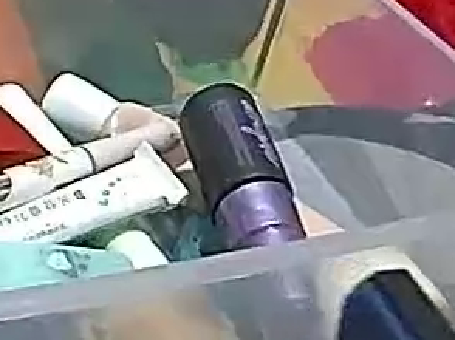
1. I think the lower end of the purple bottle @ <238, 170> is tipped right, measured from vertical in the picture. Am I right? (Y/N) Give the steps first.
Ends: lower <268, 253>; upper <207, 88>
Result: Y
